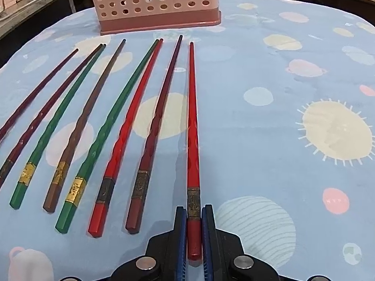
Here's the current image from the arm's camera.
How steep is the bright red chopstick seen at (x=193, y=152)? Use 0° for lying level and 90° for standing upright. 4 degrees
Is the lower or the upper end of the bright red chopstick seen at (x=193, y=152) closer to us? the lower end
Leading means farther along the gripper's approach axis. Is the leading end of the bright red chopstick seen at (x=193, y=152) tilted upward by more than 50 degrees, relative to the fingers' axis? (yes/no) no
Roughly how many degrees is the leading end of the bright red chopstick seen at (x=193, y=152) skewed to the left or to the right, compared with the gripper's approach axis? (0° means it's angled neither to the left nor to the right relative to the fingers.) to the left by 1 degree
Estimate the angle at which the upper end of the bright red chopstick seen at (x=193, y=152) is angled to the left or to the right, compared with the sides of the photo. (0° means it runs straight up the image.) to the left by 1 degree
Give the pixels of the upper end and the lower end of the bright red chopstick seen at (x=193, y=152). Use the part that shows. (x=191, y=42) and (x=194, y=262)
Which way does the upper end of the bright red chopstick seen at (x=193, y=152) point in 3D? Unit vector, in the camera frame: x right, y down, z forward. (0.00, -0.70, 0.72)
